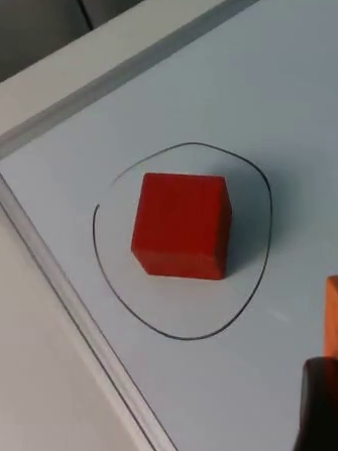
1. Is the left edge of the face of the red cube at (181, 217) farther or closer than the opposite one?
farther
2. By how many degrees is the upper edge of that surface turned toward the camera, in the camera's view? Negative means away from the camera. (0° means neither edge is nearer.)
-19
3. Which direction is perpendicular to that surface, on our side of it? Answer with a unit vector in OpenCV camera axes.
(-0.20, -0.31, -0.93)
